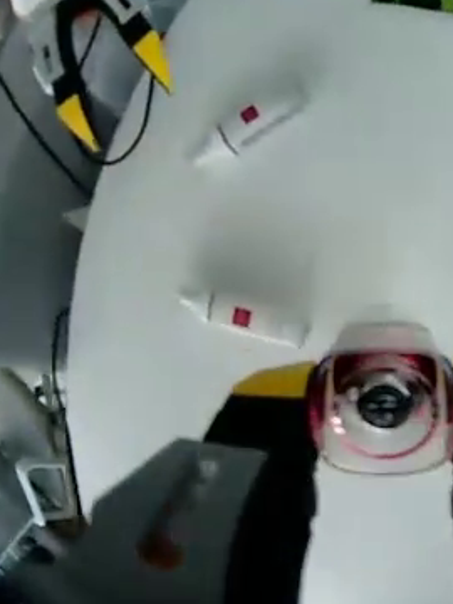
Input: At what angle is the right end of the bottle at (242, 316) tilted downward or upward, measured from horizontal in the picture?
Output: 17 deg downward
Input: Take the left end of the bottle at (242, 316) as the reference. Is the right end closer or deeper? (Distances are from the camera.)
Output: Closer
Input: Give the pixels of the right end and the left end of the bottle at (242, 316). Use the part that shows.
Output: (306, 334) and (180, 295)
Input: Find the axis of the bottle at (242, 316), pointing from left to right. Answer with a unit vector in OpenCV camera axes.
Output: (0.90, 0.26, -0.35)
